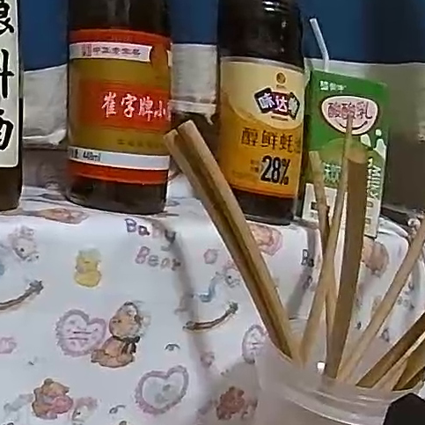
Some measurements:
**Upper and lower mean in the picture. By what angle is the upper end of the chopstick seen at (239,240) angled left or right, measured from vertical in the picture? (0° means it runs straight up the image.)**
26° left

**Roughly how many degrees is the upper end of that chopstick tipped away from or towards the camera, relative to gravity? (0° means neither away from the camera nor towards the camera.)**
13° towards the camera

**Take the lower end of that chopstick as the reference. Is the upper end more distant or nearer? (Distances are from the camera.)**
nearer

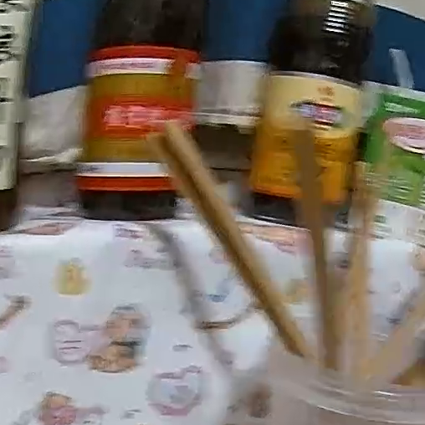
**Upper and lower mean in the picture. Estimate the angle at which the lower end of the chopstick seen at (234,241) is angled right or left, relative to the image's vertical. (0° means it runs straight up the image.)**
32° right

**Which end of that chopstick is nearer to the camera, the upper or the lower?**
the upper end

